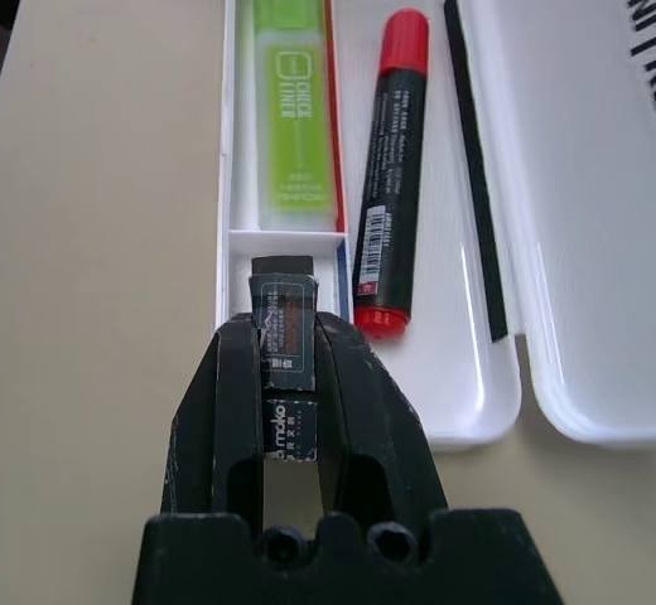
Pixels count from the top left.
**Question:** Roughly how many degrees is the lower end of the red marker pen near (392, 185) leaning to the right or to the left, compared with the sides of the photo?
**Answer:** 5 deg left

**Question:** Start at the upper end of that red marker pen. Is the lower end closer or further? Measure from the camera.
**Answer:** closer

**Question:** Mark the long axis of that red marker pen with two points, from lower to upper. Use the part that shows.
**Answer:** (378, 337) and (408, 9)

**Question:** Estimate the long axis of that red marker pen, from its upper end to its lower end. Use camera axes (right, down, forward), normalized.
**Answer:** (-0.12, 0.94, -0.32)

